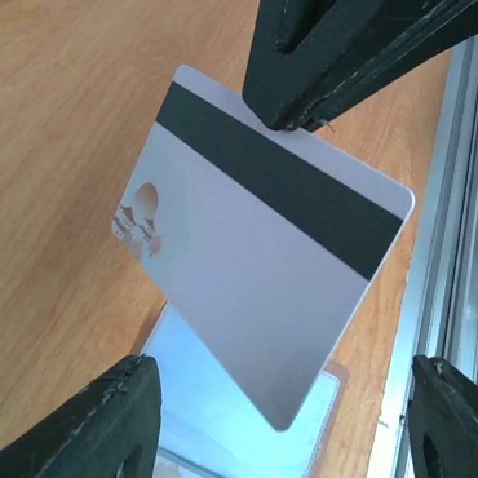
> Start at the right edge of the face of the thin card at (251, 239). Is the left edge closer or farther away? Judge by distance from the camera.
farther away
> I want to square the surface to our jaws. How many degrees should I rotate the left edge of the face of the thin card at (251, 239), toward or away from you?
turn it toward me by 39°
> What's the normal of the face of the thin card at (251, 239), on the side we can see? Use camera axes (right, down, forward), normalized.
(-0.70, -0.09, -0.71)
